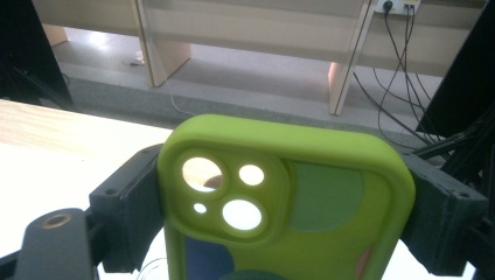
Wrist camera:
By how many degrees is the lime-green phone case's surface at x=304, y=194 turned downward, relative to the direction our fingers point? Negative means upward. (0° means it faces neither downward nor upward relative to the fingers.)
4
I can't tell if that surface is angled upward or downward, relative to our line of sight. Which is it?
down
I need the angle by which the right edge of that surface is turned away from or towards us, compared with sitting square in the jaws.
7 degrees towards
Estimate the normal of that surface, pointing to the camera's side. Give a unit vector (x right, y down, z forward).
(-0.11, 0.36, -0.93)
